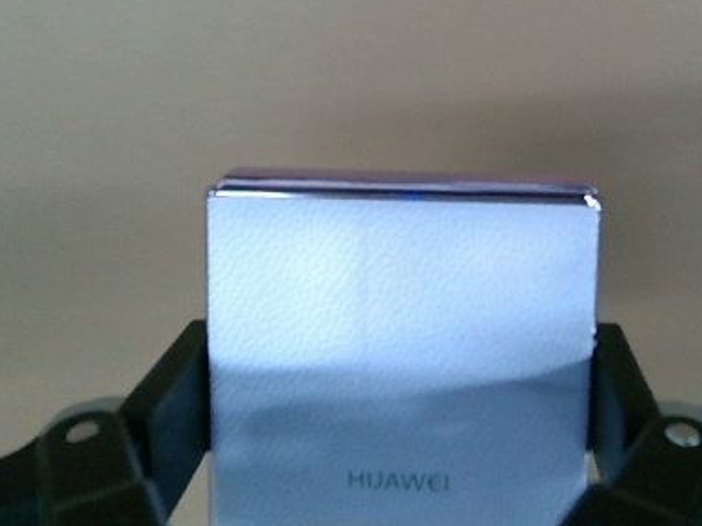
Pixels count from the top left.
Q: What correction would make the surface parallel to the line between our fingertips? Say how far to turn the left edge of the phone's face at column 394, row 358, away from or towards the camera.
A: 0°
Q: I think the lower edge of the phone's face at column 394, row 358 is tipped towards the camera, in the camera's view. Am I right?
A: no
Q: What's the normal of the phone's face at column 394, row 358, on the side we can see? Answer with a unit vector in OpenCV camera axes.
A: x=-0.14, y=0.29, z=-0.95
